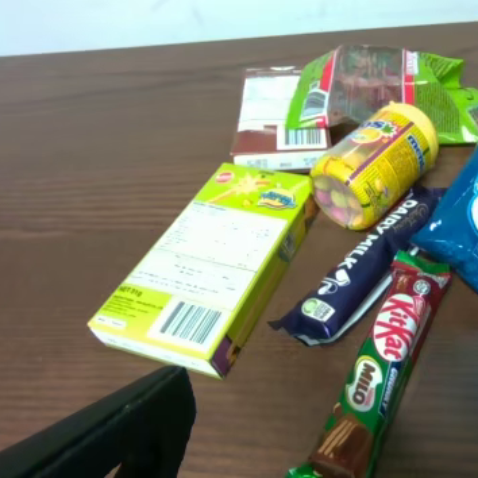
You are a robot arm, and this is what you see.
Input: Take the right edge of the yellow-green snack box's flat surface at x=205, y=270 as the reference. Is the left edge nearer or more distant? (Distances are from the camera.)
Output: More distant
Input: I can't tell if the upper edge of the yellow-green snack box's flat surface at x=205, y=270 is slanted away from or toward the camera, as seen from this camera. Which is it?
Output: Away from the camera
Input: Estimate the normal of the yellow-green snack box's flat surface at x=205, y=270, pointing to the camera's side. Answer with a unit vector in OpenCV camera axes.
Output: (-0.23, -0.67, -0.71)
